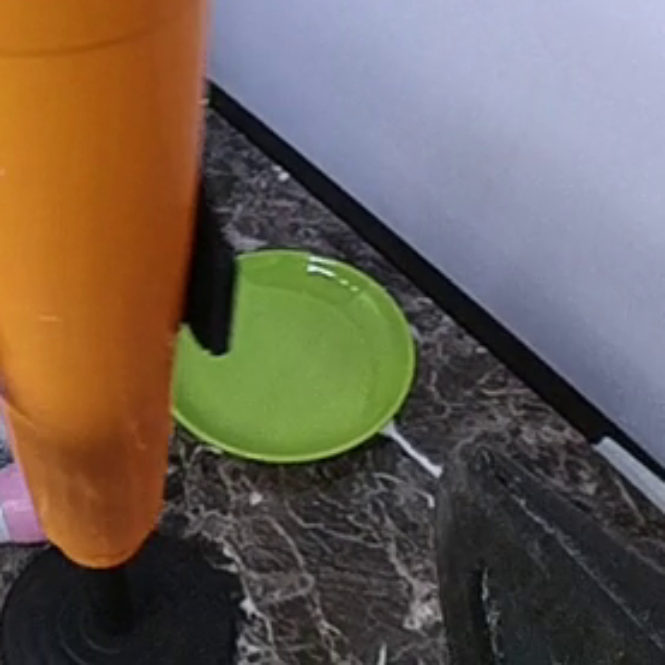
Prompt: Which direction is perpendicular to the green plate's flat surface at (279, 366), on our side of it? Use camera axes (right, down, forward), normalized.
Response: (0.10, -0.60, -0.79)

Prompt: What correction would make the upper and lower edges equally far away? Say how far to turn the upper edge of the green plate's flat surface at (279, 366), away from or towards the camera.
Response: Turn it 35° towards the camera.

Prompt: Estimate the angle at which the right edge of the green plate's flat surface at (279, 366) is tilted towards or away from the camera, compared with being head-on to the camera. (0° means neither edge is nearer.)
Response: 4° away.

